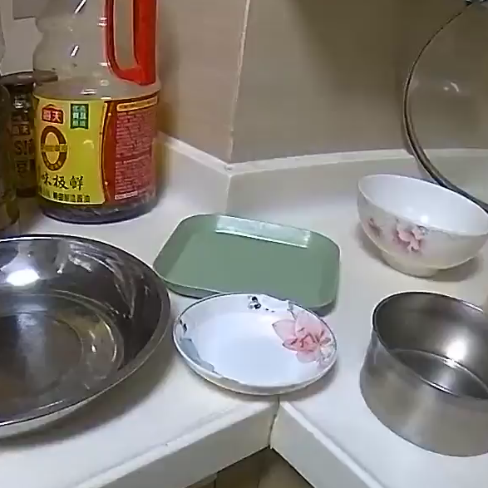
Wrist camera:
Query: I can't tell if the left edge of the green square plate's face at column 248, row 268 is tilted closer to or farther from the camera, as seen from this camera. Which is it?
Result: Closer to the camera
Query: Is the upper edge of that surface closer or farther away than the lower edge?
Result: Farther away
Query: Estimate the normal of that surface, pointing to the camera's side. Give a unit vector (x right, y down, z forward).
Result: (0.12, -0.89, -0.45)
